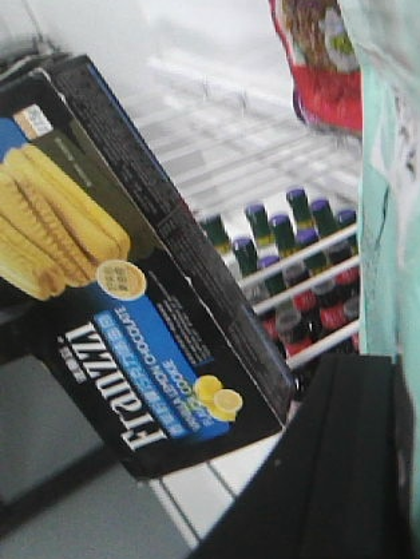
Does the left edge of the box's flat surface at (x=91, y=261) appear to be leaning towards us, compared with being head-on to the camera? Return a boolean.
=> False
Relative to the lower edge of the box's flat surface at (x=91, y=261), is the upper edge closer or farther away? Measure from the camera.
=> Closer.
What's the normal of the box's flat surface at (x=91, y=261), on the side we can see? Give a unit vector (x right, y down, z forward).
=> (-0.19, 0.52, -0.83)
